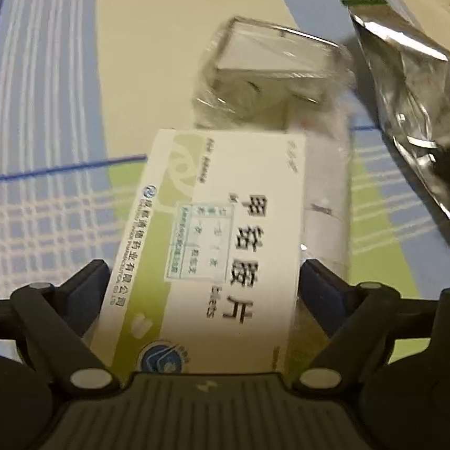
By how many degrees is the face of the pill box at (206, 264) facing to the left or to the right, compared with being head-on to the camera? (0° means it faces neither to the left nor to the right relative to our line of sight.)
To the left by 4°.
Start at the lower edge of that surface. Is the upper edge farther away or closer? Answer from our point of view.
Farther away.
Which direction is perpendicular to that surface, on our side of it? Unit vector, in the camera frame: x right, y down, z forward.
x=-0.03, y=-0.40, z=-0.91
